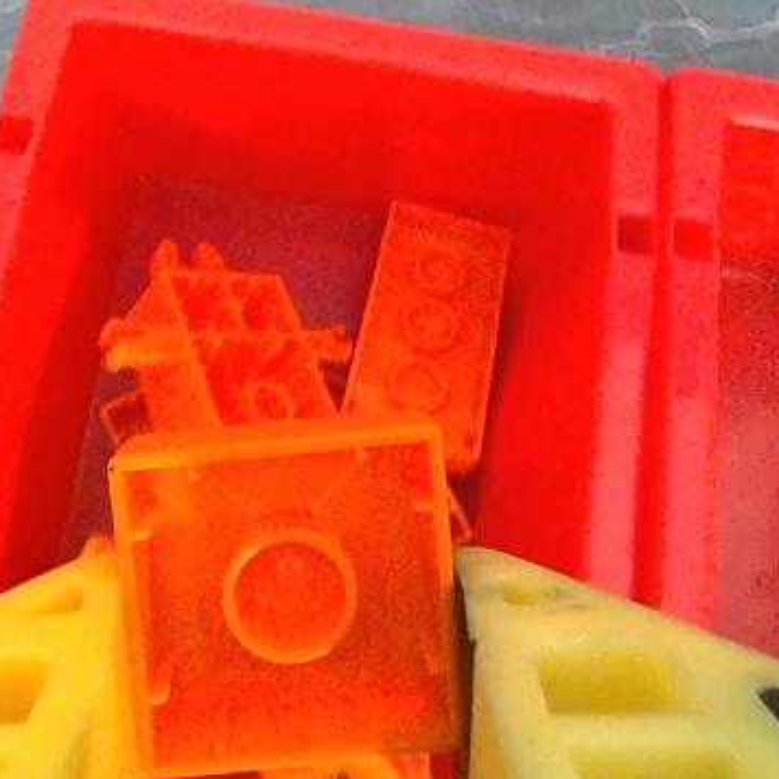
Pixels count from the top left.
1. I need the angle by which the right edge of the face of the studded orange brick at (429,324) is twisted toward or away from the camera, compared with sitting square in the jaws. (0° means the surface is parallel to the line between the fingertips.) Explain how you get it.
Normal (right, down, forward): x=0.08, y=-0.04, z=-1.00
Line between the fingertips: x=1.00, y=-0.02, z=0.08
Result: 0°
